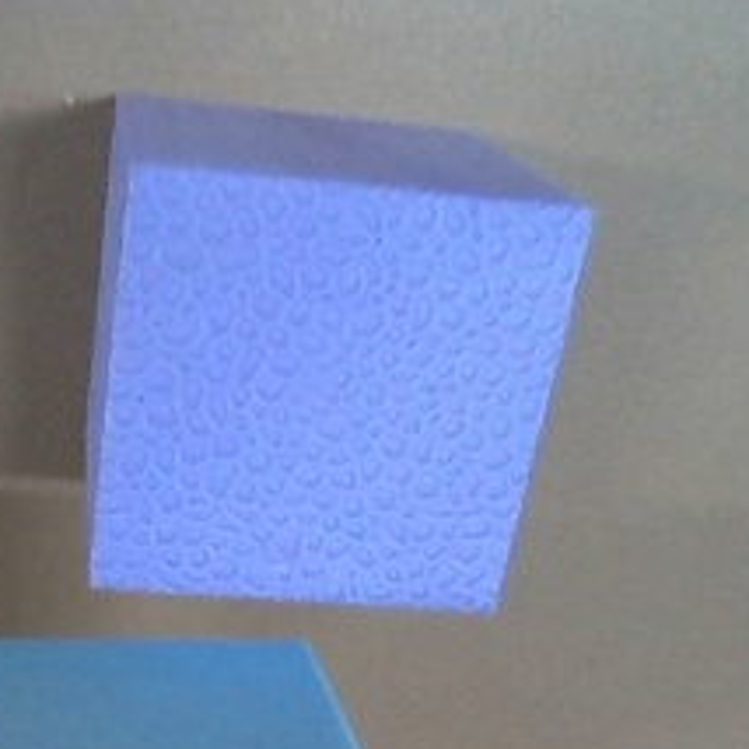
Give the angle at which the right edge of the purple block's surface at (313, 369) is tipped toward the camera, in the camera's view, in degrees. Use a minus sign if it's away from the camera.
-9
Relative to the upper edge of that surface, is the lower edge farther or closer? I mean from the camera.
Farther
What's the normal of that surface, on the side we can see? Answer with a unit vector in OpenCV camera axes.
(0.19, 0.31, -0.93)
